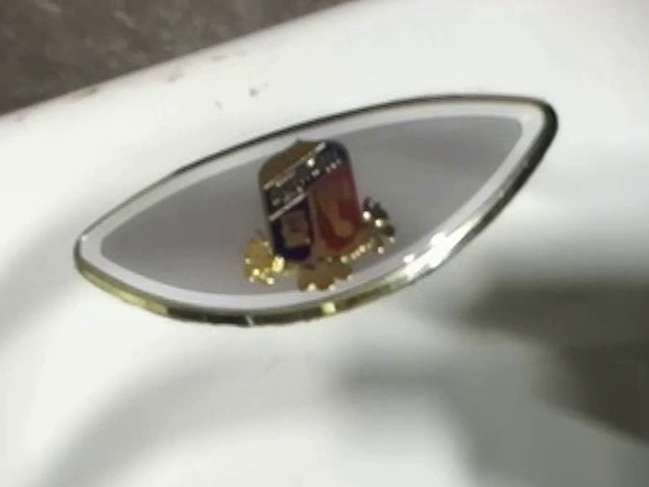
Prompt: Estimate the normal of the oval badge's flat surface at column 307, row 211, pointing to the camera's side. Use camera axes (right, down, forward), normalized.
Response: (-0.42, -0.31, -0.85)

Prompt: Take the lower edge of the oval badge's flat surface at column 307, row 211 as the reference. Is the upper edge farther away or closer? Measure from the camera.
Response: farther away

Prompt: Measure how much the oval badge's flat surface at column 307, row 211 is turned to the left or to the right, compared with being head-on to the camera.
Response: 27 deg to the left

